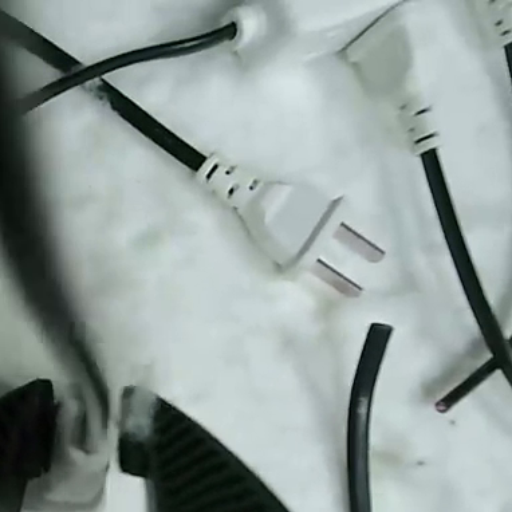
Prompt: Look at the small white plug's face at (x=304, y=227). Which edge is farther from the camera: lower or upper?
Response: Upper.

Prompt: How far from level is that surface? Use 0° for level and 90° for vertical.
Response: 5 degrees.

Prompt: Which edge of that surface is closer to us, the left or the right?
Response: Left.

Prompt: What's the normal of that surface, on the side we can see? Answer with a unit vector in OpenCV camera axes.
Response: (0.44, -0.20, -0.88)

